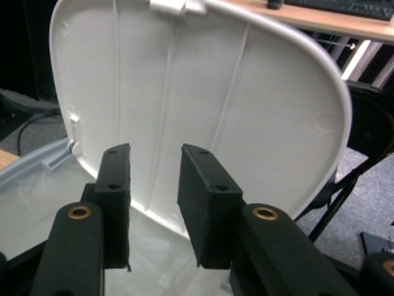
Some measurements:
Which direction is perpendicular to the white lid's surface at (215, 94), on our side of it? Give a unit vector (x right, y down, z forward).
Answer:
(-0.45, 0.53, -0.72)
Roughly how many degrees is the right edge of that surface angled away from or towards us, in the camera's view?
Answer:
26° towards
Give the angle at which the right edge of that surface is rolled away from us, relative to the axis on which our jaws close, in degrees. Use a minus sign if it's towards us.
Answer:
-38
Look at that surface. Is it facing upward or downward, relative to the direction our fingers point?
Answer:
down
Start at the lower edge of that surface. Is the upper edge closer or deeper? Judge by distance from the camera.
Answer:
closer
